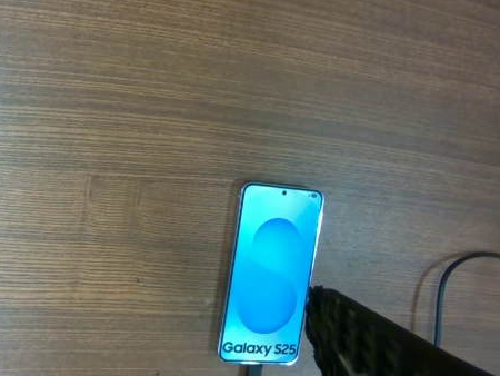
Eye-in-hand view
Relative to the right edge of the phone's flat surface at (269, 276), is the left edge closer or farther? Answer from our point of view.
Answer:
closer
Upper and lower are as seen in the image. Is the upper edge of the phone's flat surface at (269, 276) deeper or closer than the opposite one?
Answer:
closer
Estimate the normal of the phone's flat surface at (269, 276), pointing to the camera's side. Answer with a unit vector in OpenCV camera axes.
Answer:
(0.39, 0.11, -0.91)
